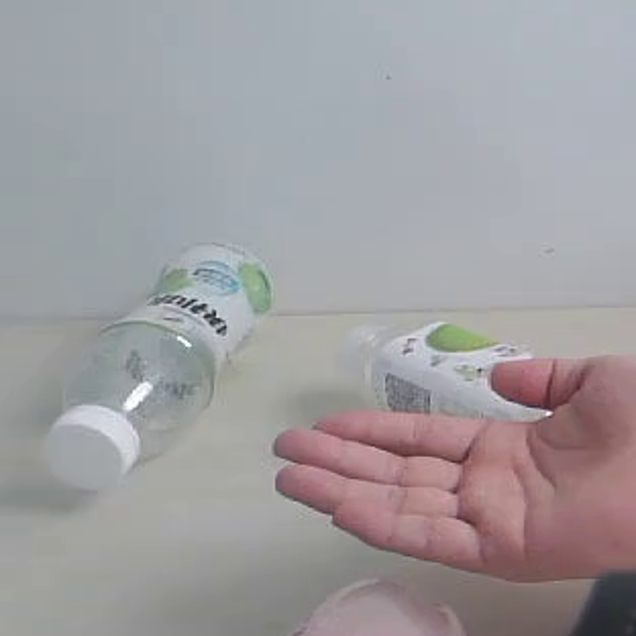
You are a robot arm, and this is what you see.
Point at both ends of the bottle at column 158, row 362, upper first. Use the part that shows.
column 242, row 248 and column 67, row 483

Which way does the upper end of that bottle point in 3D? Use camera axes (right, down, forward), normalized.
(0.29, -0.55, 0.78)

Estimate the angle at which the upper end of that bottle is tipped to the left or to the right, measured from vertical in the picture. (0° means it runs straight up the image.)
right by 37 degrees

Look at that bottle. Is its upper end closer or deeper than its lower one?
deeper

